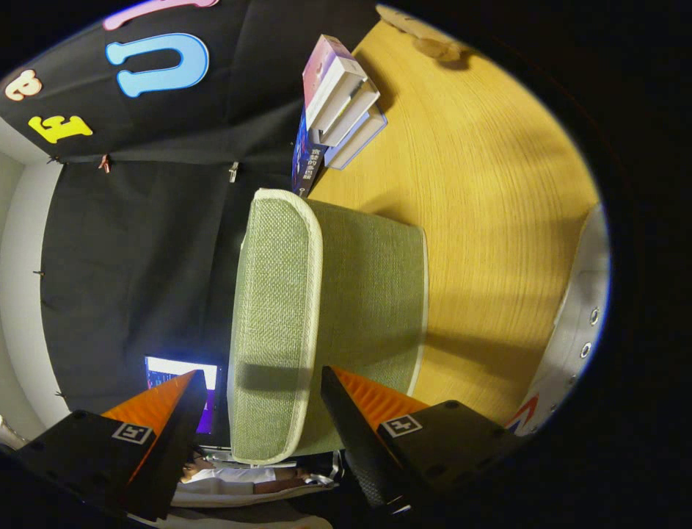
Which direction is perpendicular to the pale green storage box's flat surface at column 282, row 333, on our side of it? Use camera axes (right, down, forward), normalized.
x=0.29, y=-0.13, z=-0.95
